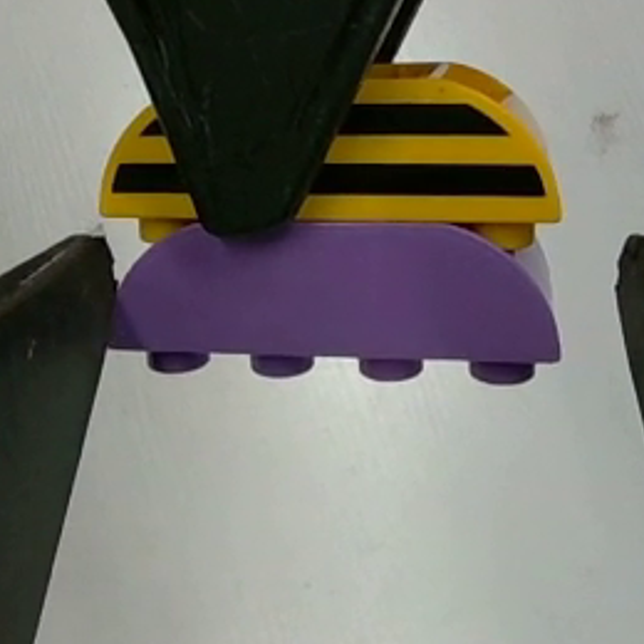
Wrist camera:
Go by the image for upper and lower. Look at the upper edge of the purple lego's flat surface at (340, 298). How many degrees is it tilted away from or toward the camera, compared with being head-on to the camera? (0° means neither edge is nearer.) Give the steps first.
Normal (right, down, forward): (-0.20, 0.31, -0.93)
Result: Toward by 17 deg.
